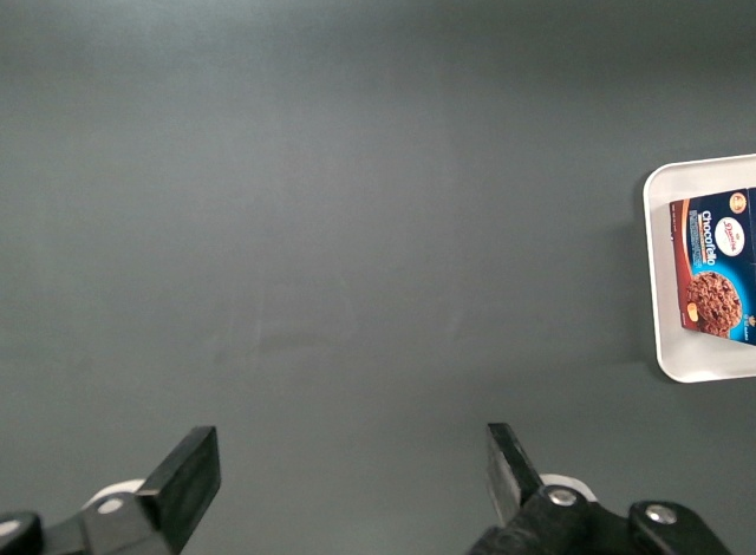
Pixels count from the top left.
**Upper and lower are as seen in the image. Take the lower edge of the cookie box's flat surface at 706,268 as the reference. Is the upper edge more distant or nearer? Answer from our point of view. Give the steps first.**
Normal (right, down, forward): (-0.99, 0.11, 0.03)
Result: nearer

